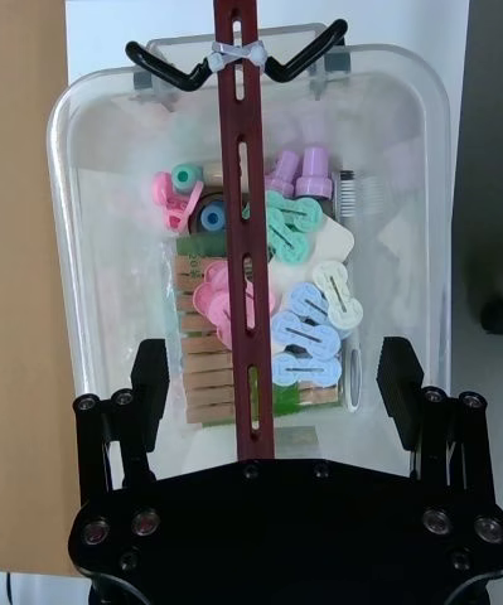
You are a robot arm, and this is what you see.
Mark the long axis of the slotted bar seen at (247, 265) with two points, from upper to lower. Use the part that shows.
(237, 61) and (257, 458)

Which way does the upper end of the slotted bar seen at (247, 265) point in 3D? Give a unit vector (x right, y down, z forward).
x=-0.05, y=-0.97, z=-0.24

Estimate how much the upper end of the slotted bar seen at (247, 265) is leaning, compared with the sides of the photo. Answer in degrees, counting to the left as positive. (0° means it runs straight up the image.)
3

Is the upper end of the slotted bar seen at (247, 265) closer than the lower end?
yes

